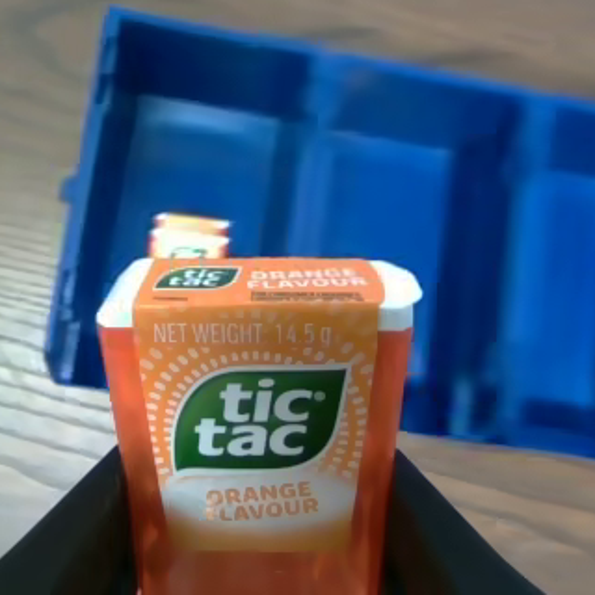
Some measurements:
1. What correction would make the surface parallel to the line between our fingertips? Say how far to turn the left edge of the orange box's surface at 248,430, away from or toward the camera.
turn it away from the camera by 3°
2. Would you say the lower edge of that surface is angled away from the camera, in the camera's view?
yes
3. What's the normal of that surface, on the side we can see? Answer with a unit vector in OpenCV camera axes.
x=0.07, y=0.39, z=-0.92
